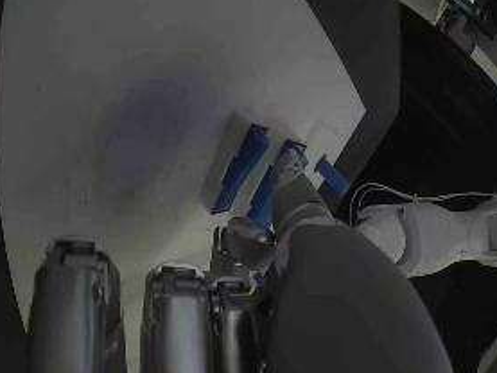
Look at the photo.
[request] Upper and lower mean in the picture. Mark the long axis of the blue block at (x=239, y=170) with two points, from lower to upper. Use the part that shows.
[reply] (x=216, y=215) and (x=263, y=125)
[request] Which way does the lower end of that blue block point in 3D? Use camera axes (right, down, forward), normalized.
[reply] (-0.53, 0.75, 0.40)
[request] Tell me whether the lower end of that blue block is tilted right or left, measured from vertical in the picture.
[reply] left
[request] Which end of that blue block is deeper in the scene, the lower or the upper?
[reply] the lower end
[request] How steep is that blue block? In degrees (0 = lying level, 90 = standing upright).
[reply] 5°
